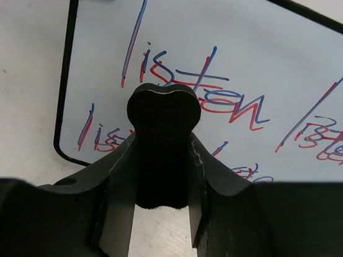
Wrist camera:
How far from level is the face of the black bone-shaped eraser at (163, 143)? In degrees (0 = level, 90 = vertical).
21°.
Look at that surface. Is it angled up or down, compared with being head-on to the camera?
Down.
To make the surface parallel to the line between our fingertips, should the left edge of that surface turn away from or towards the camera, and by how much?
Turn it away from the camera by 1°.
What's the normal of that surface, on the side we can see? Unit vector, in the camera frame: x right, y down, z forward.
x=0.01, y=0.30, z=-0.95
